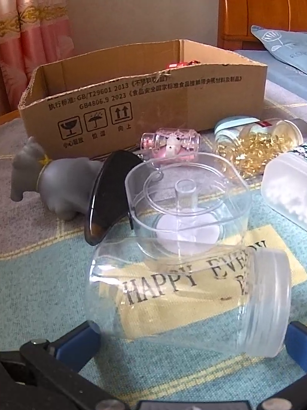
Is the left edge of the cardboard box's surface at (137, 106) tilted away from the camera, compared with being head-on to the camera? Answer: no
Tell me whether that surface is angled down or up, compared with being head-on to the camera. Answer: down
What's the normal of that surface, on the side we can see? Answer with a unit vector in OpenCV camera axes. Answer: x=0.34, y=0.59, z=-0.73
